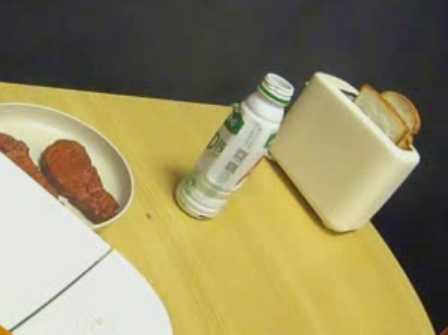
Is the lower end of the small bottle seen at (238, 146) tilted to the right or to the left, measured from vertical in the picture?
left
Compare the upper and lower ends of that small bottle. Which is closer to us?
upper
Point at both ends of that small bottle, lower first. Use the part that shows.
(186, 212) and (283, 77)
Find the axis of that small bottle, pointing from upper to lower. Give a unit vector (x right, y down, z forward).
x=-0.54, y=0.76, z=0.35
